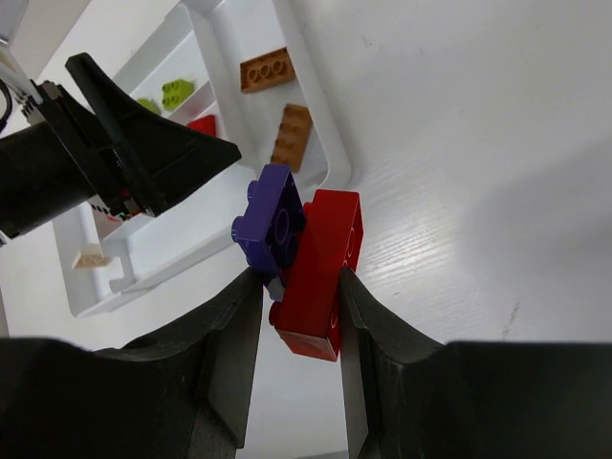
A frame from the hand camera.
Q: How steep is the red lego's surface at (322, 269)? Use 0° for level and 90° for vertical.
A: 41 degrees
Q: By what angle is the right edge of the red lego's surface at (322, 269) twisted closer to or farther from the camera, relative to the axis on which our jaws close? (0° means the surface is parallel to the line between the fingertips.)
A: closer by 7 degrees
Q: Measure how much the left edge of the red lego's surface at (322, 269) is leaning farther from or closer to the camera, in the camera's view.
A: farther by 6 degrees
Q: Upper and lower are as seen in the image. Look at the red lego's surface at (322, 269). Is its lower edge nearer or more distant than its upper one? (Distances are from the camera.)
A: nearer
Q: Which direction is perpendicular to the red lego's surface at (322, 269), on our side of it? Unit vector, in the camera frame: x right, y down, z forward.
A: x=-0.14, y=-0.54, z=-0.83
